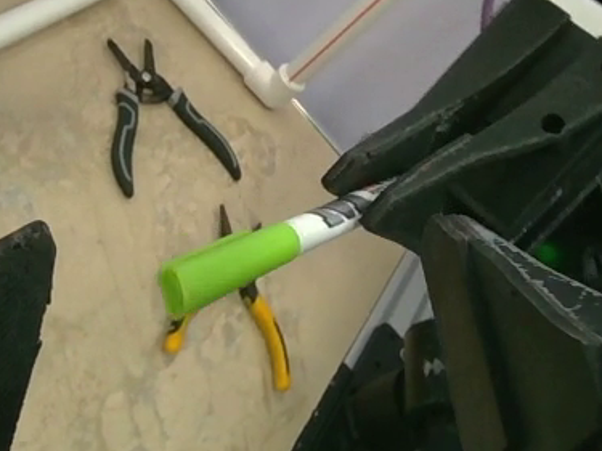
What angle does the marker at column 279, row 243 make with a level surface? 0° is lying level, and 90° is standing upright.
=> 2 degrees
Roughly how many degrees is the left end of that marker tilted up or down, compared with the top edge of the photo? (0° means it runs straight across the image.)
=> 25 degrees down
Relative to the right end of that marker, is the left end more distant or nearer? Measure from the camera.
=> nearer
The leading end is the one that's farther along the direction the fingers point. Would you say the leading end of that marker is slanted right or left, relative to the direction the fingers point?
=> right
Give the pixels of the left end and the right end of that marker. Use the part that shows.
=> column 161, row 297 and column 393, row 191
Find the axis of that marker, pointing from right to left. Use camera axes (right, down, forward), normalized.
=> (-0.64, 0.28, -0.72)
